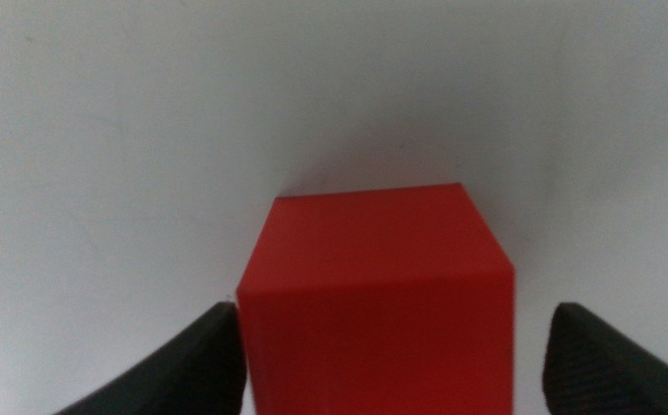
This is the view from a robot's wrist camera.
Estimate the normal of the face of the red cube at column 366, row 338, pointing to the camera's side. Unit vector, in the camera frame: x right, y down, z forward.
[0.03, 0.31, -0.95]
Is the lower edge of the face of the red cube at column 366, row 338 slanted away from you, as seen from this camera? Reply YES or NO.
YES
